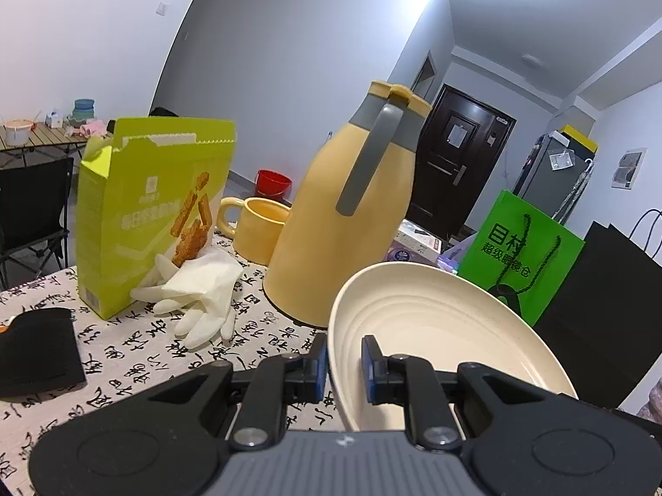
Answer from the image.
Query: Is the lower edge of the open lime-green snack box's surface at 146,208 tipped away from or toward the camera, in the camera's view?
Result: away
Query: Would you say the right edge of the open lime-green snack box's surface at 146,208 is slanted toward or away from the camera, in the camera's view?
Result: away
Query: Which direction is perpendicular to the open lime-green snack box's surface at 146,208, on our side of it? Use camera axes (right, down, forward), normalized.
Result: (0.91, 0.39, -0.12)
